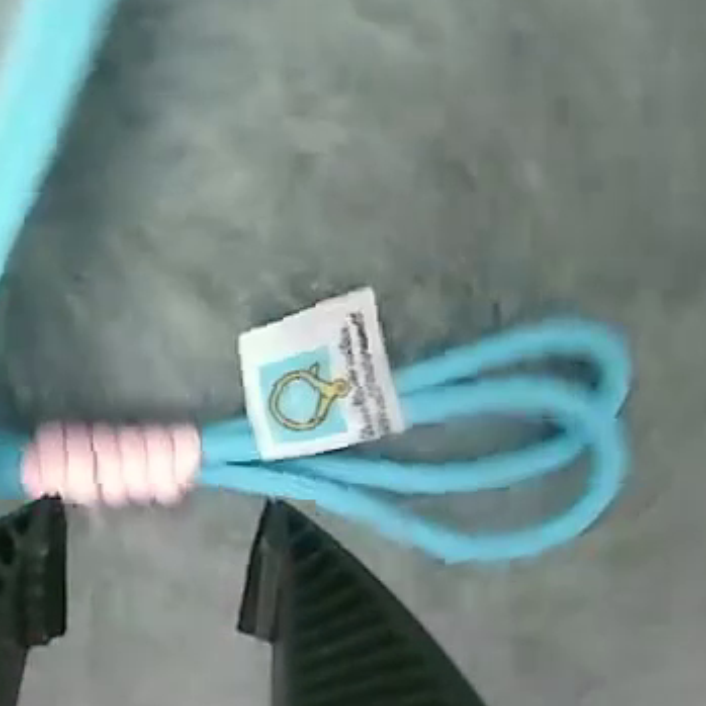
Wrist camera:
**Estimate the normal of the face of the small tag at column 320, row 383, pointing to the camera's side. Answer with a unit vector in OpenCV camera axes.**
(0.20, 0.22, -0.96)

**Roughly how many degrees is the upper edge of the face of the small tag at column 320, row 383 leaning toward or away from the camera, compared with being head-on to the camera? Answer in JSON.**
{"direction": "toward", "degrees": 15}

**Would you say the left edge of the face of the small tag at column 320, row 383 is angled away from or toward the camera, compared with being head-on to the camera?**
Toward.

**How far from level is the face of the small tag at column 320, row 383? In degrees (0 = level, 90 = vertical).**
2 degrees.

